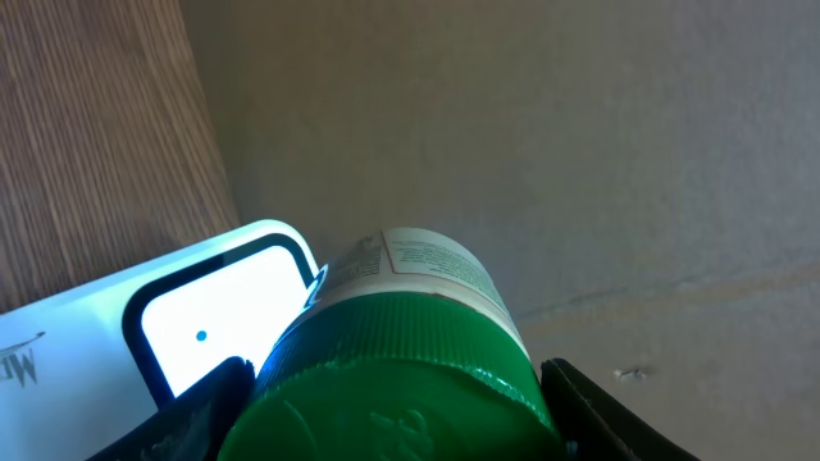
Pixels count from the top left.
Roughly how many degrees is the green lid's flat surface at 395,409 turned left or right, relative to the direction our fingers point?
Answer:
Right by 1 deg
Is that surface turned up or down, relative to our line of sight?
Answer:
Down
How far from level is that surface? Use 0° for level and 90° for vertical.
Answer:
72 deg
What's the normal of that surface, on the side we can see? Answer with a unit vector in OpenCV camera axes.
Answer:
[0.02, 0.16, -0.99]
